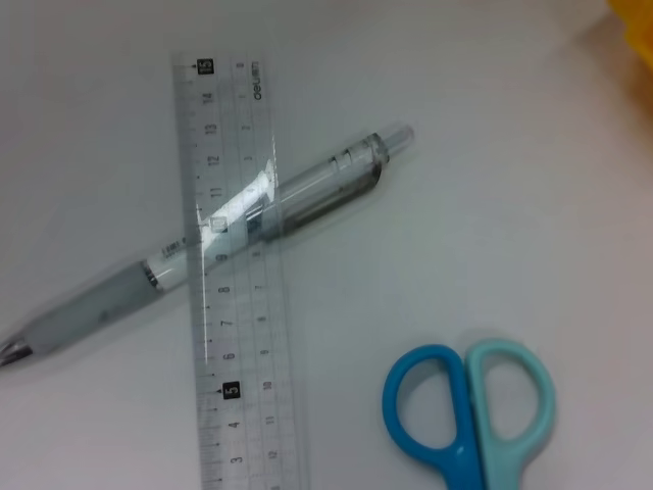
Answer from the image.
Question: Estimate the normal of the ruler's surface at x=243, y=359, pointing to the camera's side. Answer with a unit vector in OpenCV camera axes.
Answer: (0.09, -0.19, -0.98)

